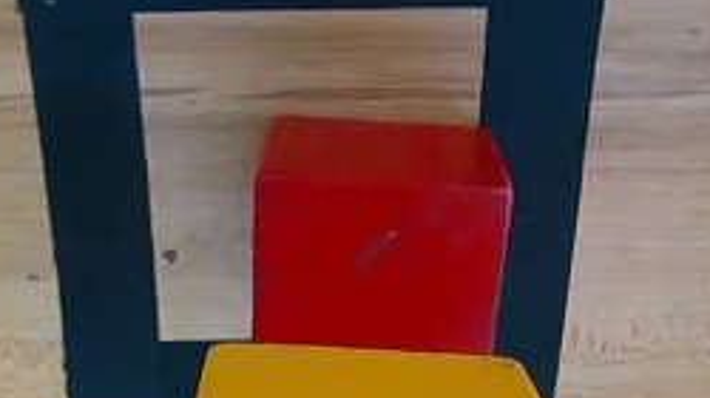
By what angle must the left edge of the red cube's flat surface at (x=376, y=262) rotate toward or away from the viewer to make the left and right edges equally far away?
turn it 2 deg away from the viewer
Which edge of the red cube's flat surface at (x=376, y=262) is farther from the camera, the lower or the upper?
lower
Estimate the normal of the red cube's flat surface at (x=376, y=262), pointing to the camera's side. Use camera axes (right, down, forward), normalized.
(0.02, 0.26, -0.97)
